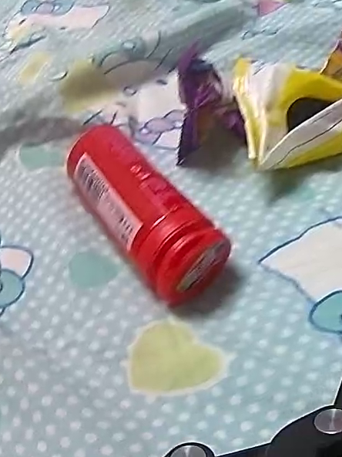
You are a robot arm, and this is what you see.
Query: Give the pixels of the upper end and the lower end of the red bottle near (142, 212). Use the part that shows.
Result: (83, 131) and (208, 288)
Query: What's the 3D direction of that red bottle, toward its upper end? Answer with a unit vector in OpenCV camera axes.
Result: x=-0.54, y=-0.58, z=0.60
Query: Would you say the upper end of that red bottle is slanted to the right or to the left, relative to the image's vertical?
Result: left
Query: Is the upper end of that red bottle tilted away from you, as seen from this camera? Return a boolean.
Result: true
